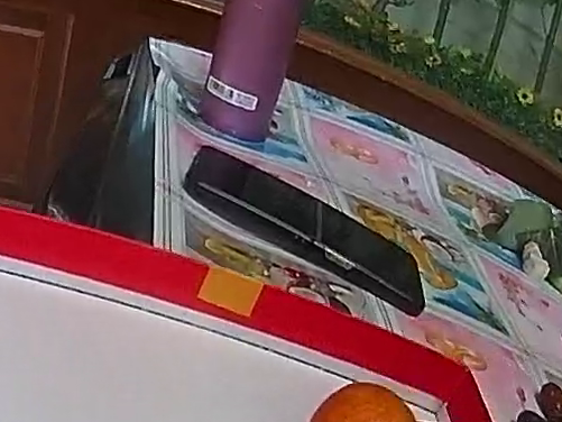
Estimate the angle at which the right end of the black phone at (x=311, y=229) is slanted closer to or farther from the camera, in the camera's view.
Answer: Farther by 6°.
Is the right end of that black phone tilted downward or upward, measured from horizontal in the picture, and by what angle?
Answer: Down by 29°.
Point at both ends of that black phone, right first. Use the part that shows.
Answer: (x=428, y=299) and (x=188, y=168)
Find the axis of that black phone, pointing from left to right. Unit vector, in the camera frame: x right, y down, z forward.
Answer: (0.91, 0.42, 0.06)
